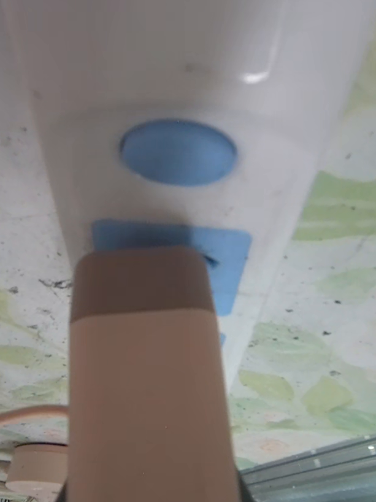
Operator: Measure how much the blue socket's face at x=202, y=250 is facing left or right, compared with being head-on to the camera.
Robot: left by 1°
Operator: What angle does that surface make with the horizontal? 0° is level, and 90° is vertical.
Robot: 2°
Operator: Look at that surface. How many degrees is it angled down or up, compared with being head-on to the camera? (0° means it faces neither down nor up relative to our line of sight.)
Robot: down by 55°
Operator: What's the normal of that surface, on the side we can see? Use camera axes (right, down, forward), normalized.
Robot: [-0.03, 0.82, -0.57]
